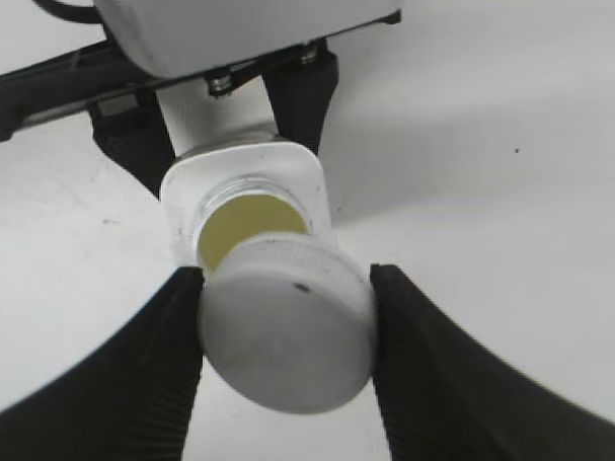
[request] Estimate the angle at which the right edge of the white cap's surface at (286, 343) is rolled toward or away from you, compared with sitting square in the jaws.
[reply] toward by 12°
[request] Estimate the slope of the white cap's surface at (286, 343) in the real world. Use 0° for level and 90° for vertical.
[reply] 14°
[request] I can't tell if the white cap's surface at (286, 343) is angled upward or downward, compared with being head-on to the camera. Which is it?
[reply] down
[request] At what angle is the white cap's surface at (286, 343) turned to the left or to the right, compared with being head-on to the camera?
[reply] left by 12°
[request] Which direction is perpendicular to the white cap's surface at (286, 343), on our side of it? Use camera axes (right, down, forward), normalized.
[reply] (-0.15, 0.30, -0.94)
